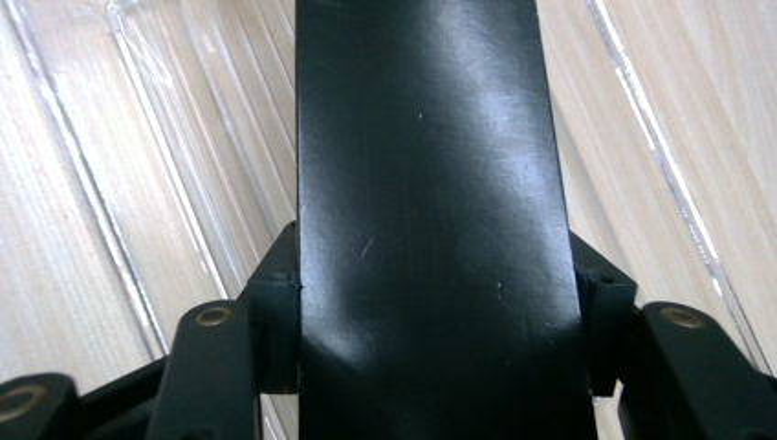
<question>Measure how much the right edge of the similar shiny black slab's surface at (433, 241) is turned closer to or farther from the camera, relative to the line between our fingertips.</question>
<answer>farther from the camera by 1 degree</answer>
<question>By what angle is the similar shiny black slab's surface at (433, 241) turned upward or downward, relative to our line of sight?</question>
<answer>upward by 7 degrees</answer>
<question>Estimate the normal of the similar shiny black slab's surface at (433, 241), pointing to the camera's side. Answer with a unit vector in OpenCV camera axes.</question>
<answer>x=0.02, y=-0.17, z=-0.98</answer>
